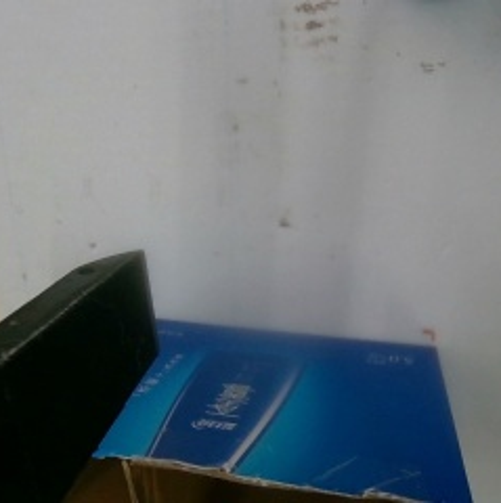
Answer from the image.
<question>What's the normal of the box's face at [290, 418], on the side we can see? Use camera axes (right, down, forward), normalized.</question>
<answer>(0.02, -0.98, -0.22)</answer>
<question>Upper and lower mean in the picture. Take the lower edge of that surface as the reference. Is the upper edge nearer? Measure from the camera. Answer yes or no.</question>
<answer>no</answer>
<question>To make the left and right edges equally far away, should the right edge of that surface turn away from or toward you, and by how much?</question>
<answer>turn it 2° toward me</answer>
